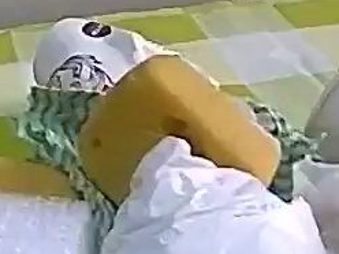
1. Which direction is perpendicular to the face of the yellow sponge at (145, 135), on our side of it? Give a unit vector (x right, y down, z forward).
(-0.38, 0.21, -0.90)
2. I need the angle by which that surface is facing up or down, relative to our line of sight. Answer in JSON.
{"direction": "down", "degrees": 14}
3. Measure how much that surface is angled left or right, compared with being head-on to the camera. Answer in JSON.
{"direction": "left", "degrees": 25}
